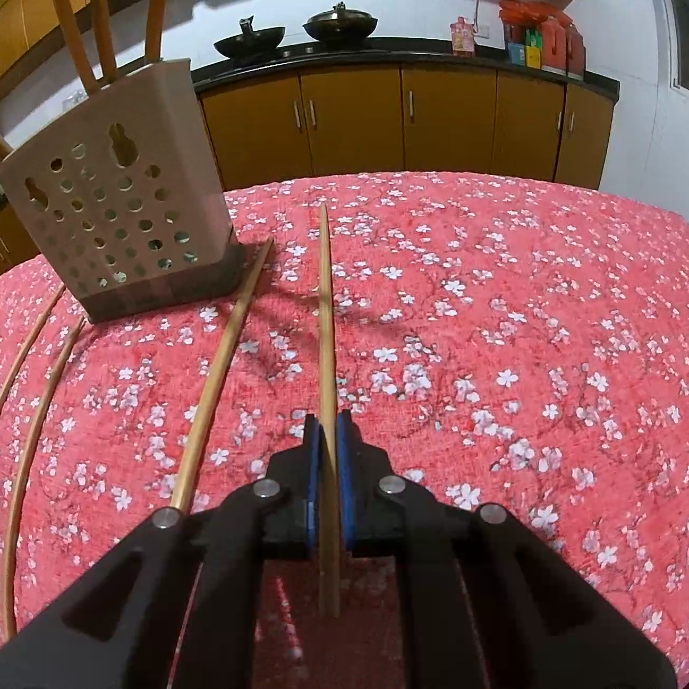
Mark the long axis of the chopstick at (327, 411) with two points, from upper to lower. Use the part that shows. (324, 203) and (332, 616)
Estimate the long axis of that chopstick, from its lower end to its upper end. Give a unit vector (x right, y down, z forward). [-0.05, -0.77, 0.64]
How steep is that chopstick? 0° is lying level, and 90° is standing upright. 0°
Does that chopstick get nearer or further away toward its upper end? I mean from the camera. further away
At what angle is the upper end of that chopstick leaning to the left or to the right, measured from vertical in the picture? left by 1°
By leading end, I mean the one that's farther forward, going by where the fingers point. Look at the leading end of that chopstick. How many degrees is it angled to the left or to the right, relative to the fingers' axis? left by 1°
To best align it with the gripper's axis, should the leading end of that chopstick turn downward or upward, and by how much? turn it down by 35°
